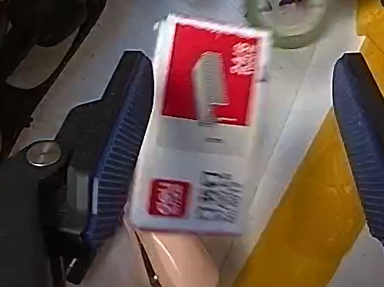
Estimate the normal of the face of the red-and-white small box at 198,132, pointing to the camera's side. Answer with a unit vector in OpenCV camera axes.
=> [0.21, 0.16, -0.97]
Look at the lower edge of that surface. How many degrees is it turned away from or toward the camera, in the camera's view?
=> away by 8°
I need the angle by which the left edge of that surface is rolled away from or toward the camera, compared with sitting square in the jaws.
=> toward by 17°
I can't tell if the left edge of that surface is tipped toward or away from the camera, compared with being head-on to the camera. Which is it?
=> toward
